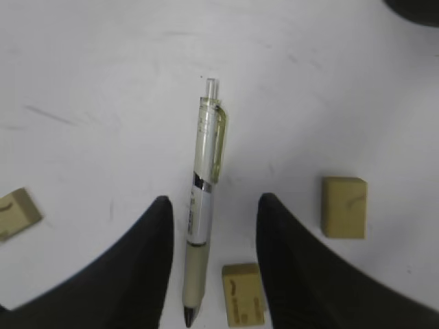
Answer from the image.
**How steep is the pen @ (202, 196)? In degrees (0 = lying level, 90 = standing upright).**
0°

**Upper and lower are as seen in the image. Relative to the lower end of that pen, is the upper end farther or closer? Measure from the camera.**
closer

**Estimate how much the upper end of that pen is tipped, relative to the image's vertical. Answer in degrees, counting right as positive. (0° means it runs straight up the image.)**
6

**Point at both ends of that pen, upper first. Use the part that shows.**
(215, 79) and (188, 327)

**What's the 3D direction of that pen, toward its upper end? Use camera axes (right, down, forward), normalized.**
[0.11, -0.99, -0.12]

